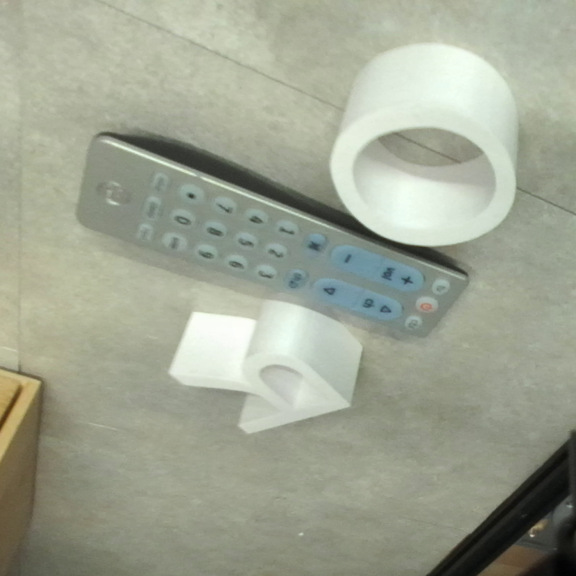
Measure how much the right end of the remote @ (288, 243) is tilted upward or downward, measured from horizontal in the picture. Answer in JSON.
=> {"direction": "down", "degrees": 22}
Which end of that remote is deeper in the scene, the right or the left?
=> the right end
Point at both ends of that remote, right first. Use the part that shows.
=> (456, 310) and (84, 161)
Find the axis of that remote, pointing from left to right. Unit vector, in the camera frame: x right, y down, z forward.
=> [0.93, 0.34, 0.15]
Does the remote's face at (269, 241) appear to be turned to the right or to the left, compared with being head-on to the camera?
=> left
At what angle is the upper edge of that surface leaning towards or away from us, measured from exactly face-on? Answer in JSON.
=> {"direction": "towards", "degrees": 42}
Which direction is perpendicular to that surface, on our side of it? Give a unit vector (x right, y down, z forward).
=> [-0.14, 0.70, -0.70]
